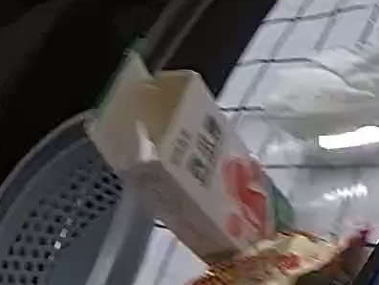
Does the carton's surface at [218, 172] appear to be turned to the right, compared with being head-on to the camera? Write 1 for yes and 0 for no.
1

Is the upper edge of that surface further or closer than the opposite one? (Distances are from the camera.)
Further.

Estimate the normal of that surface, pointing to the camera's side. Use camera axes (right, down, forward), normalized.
x=0.74, y=-0.17, z=-0.66

